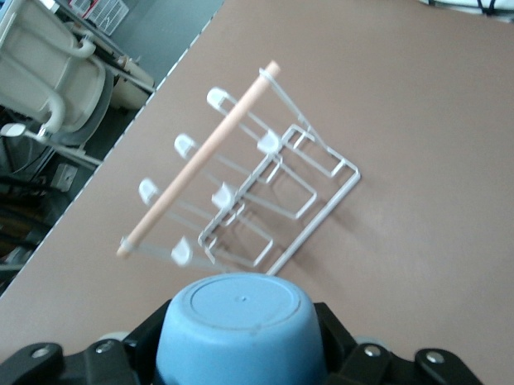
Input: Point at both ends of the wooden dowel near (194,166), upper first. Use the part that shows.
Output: (266,78) and (120,257)
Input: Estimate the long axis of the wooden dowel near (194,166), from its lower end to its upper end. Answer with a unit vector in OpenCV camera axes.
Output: x=0.64, y=-0.76, z=-0.07
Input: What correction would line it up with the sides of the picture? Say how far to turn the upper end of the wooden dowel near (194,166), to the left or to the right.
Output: turn it 39 degrees left
